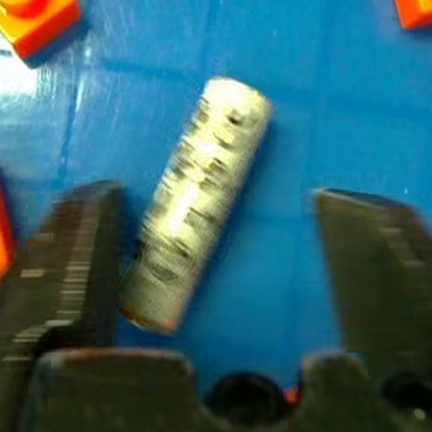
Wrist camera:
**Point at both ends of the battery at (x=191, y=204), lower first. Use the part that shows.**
(x=140, y=326) and (x=242, y=83)

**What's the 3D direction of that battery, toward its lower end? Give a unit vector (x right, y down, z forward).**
x=-0.38, y=0.92, z=-0.05

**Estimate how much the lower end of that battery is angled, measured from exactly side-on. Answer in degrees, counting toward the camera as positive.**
3

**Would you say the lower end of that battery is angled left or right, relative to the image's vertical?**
Left.

